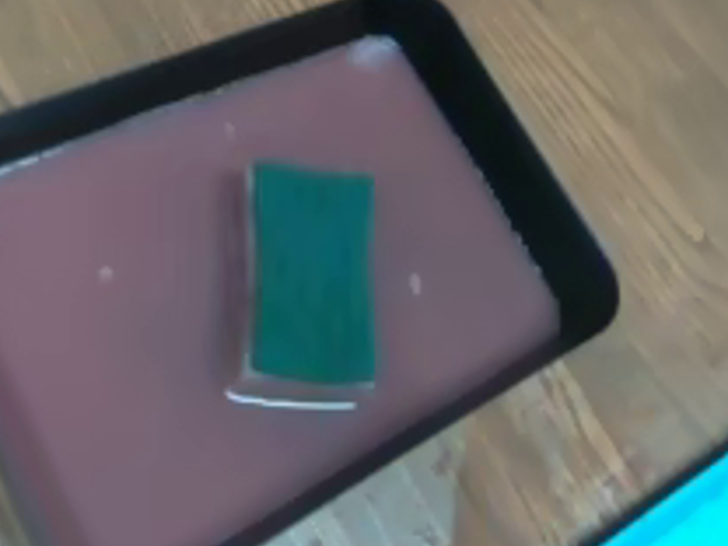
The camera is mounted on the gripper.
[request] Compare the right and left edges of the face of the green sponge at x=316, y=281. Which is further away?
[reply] right
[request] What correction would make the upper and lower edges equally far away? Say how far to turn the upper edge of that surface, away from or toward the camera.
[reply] turn it 19 degrees toward the camera
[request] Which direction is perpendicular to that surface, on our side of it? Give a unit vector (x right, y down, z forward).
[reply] x=0.30, y=-0.32, z=-0.90
